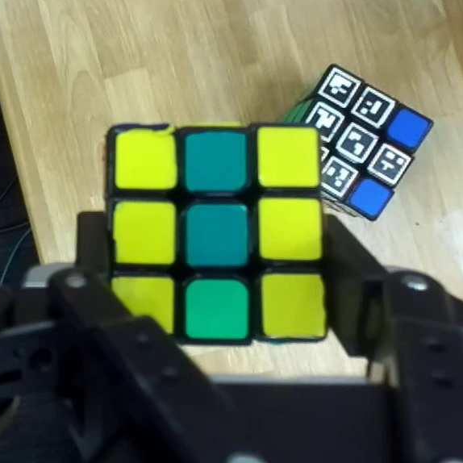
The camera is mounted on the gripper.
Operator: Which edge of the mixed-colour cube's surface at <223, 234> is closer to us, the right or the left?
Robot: The left edge.
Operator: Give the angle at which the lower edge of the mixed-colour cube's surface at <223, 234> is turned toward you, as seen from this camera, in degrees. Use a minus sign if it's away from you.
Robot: 1
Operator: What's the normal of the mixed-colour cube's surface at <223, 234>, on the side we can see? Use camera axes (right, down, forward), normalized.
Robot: x=0.17, y=-0.03, z=-0.98
